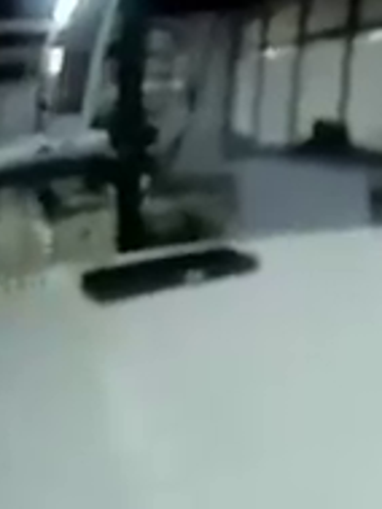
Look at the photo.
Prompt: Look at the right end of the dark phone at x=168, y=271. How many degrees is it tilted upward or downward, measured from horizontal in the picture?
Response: 11° up

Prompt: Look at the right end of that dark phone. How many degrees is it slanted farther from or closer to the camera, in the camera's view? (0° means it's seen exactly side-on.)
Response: 18° farther

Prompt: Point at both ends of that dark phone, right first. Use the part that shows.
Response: x=256, y=255 and x=82, y=289

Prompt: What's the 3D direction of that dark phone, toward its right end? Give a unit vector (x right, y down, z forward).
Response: x=0.93, y=-0.14, z=0.34

